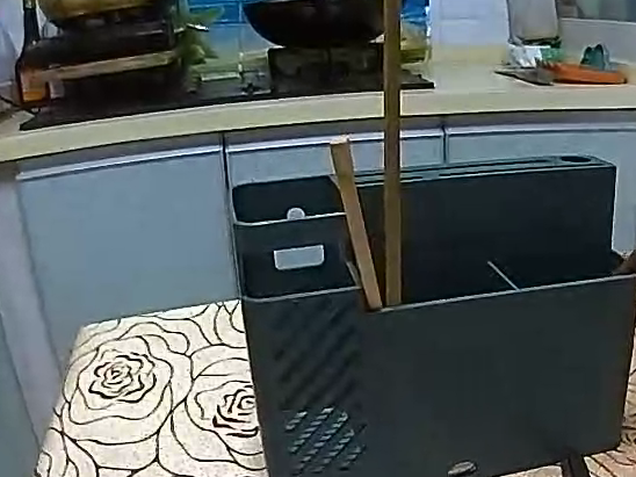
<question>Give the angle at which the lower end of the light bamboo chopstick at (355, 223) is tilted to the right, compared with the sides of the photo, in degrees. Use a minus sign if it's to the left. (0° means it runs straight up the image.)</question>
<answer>13</answer>
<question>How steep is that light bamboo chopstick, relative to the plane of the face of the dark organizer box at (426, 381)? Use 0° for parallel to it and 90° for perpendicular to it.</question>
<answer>19 degrees</answer>
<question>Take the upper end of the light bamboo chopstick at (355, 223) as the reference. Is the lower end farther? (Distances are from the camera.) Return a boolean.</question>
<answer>true</answer>
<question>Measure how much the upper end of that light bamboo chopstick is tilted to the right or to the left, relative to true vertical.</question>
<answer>left by 8 degrees</answer>
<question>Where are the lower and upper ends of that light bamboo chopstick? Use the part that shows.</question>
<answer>(375, 309) and (336, 137)</answer>
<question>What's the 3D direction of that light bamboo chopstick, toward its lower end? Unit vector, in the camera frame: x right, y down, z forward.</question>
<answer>[0.21, 0.76, 0.62]</answer>
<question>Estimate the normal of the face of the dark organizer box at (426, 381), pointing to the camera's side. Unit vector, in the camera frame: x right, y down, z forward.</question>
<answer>[0.14, 0.31, -0.94]</answer>
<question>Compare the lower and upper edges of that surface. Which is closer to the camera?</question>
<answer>upper</answer>
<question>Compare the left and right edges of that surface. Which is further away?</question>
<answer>right</answer>
